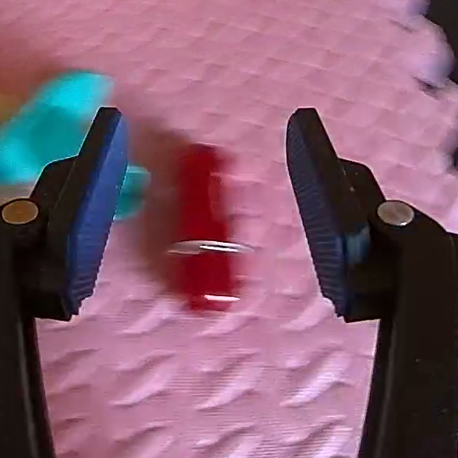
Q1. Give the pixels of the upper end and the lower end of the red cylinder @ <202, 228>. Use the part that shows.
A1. <199, 144> and <207, 311>

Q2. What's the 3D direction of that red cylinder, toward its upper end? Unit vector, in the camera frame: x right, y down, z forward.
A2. (-0.07, -0.94, 0.35)

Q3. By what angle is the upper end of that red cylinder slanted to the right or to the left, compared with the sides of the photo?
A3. 3 deg left.

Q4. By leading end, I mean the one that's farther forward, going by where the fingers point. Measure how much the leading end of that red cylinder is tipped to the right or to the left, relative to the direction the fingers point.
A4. 3 deg left.

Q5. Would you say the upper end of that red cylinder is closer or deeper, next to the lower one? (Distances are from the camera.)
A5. Deeper.

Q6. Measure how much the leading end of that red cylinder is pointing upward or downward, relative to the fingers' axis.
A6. 27 deg up.

